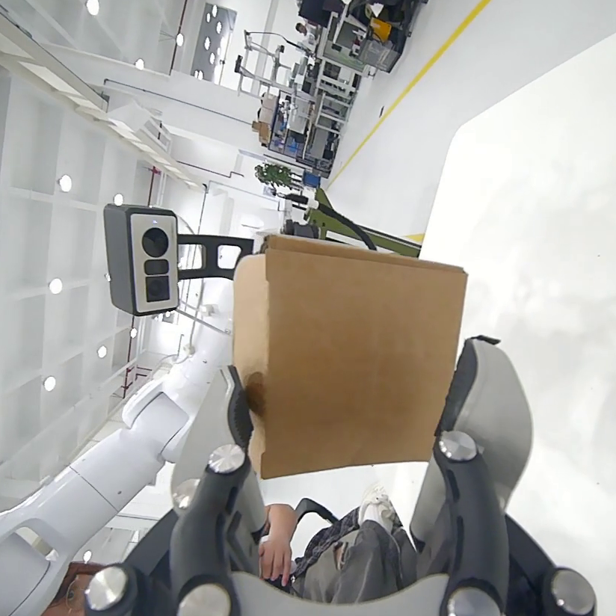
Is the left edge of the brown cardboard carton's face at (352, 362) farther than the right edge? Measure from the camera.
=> Nope.
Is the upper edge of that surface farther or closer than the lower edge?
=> Closer.
